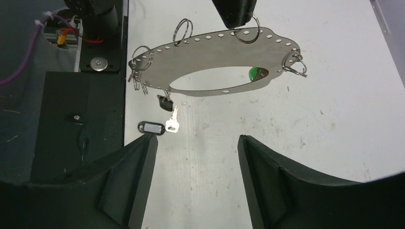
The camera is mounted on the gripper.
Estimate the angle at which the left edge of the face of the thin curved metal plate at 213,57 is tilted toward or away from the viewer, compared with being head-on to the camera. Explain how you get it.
Normal (right, down, forward): [0.01, 0.85, -0.53]
Result: Toward by 3°.
